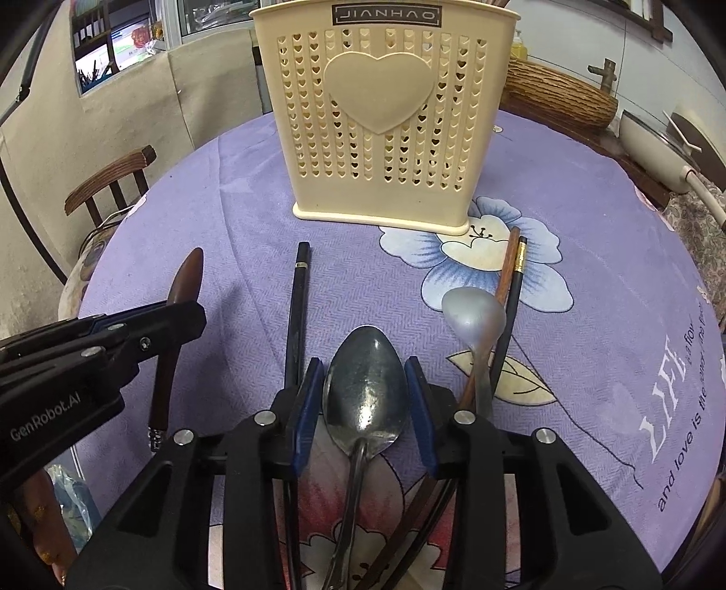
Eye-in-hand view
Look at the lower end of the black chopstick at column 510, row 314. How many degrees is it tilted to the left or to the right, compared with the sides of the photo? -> Left by 12°.
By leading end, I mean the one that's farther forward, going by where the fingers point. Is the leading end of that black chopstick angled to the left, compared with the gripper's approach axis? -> No.
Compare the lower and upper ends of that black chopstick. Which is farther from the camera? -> Upper.
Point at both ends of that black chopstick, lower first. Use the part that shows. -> column 489, row 391 and column 523, row 236
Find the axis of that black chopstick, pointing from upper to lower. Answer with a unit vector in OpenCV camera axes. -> x=-0.48, y=0.72, z=-0.51
